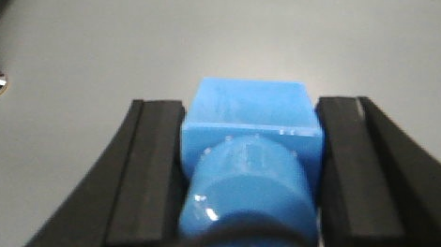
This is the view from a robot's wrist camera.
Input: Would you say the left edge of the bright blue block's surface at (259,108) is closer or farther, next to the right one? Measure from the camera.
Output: Closer
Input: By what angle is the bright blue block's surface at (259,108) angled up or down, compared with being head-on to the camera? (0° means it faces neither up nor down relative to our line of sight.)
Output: Up by 74 degrees
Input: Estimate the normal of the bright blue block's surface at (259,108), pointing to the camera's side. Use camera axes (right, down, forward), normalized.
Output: [0.07, -0.95, -0.31]
